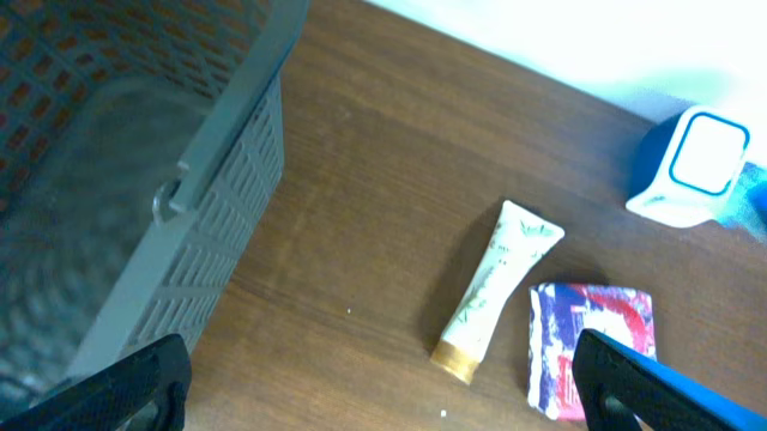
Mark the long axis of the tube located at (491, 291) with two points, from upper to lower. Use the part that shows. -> (534, 213) and (447, 371)
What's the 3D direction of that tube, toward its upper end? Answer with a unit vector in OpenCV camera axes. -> x=0.54, y=-0.80, z=0.27
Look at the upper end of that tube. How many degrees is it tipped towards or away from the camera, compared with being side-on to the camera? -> 15 deg away
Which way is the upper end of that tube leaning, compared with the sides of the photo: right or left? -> right
